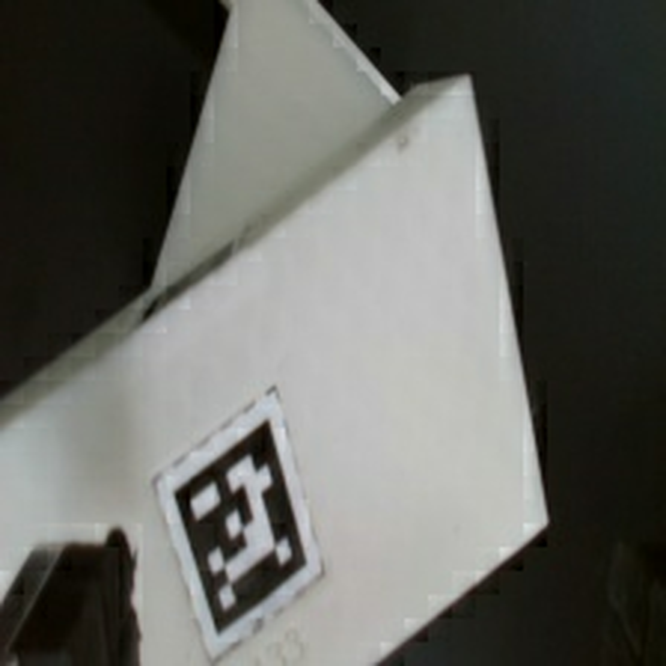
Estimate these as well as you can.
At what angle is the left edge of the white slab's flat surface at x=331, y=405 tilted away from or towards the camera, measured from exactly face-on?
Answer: Towards the camera by 9 degrees
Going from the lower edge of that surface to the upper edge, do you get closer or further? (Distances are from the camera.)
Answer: Closer
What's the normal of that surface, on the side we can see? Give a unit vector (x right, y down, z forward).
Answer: x=0.15, y=0.22, z=-0.96
